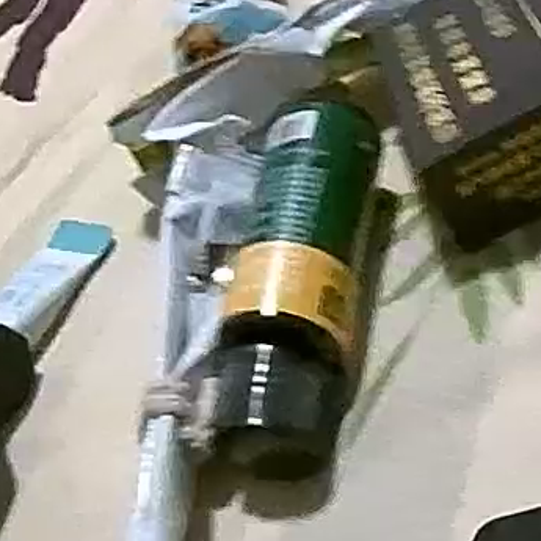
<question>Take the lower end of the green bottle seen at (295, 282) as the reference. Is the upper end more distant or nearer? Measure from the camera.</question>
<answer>More distant.</answer>
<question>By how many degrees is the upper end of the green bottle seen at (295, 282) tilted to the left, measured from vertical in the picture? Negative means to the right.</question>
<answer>-9</answer>
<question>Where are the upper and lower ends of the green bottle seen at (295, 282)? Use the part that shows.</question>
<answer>(332, 90) and (271, 476)</answer>
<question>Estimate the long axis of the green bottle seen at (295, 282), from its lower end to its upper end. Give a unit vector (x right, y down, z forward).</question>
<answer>x=0.17, y=-0.86, z=0.49</answer>
